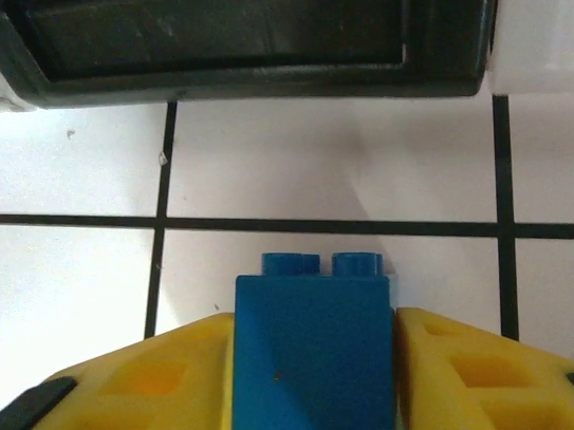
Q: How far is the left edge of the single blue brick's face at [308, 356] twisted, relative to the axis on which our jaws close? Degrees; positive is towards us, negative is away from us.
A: -7
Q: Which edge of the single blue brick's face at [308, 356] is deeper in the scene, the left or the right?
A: Left
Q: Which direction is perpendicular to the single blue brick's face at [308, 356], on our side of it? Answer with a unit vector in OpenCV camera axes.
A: [-0.19, -0.14, -0.97]
